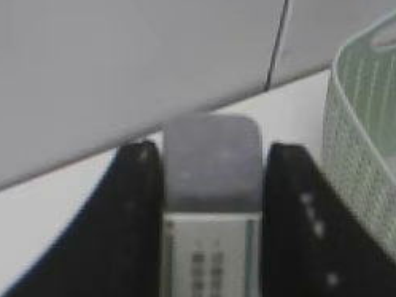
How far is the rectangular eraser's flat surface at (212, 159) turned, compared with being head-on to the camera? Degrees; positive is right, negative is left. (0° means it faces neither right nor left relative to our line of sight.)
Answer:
3
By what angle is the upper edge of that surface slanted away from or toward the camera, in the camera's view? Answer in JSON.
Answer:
{"direction": "away", "degrees": 35}
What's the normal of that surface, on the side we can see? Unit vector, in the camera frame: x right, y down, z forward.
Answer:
[0.03, -0.59, -0.81]
